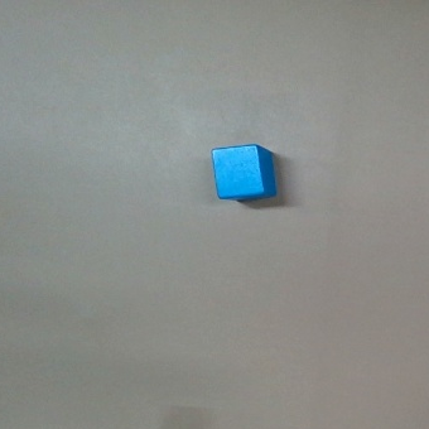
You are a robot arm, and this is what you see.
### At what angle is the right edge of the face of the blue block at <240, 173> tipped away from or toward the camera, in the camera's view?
18 degrees toward

